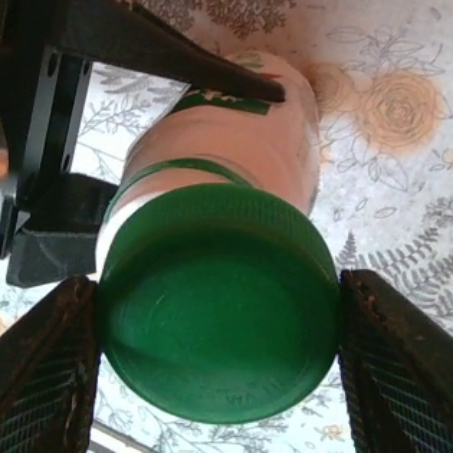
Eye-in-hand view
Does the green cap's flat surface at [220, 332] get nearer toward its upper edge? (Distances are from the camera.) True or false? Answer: true
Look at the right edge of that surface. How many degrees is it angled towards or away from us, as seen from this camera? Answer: 1 degree towards
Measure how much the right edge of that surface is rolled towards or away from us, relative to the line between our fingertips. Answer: 1 degree towards
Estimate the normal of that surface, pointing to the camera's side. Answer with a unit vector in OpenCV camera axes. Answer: x=-0.01, y=0.40, z=-0.91
